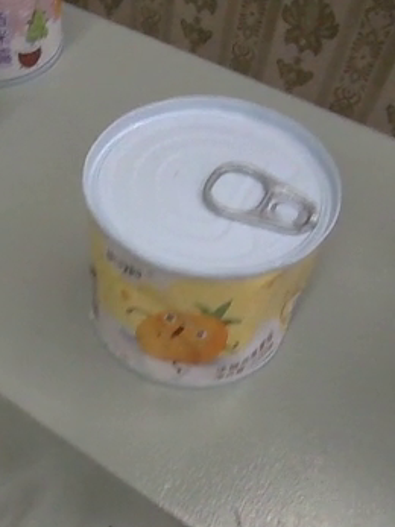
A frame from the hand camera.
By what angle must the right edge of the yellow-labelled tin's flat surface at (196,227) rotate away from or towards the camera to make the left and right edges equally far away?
turn it towards the camera by 10°
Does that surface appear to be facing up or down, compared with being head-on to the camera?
up
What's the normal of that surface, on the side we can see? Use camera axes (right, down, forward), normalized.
(0.13, -0.63, -0.77)
